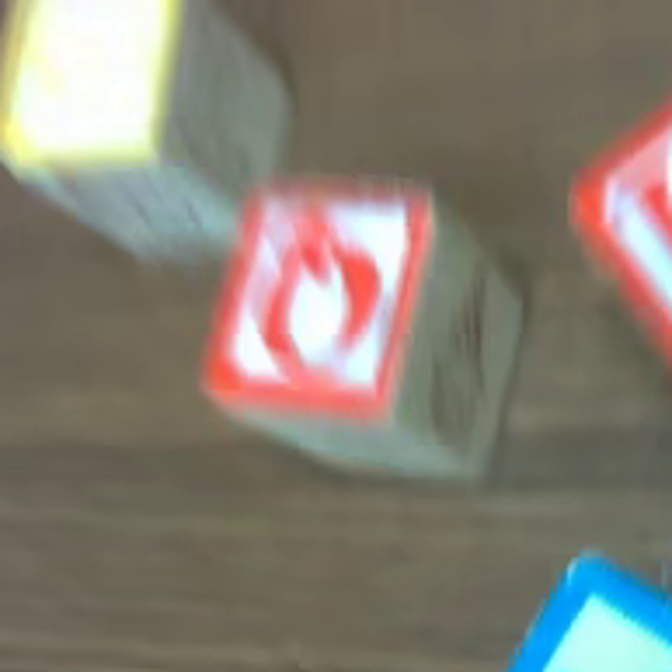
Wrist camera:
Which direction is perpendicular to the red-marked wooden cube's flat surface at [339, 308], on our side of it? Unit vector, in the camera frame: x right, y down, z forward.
[-0.51, -0.34, -0.79]
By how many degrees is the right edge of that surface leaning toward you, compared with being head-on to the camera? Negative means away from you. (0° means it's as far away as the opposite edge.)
33
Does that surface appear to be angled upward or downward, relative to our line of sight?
Upward
